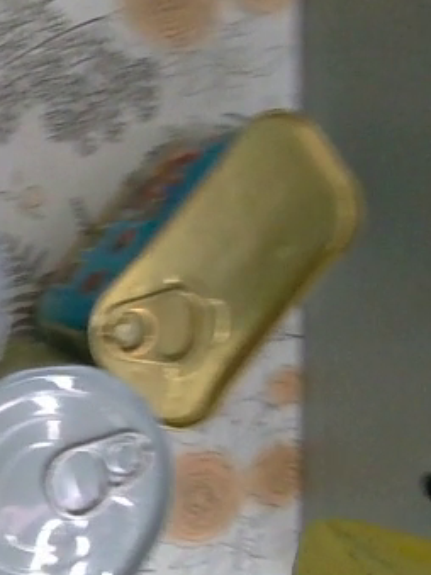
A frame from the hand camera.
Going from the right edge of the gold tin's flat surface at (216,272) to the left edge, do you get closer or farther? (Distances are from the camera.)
closer
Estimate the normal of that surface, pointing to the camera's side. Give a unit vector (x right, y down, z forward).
(0.63, 0.11, -0.77)
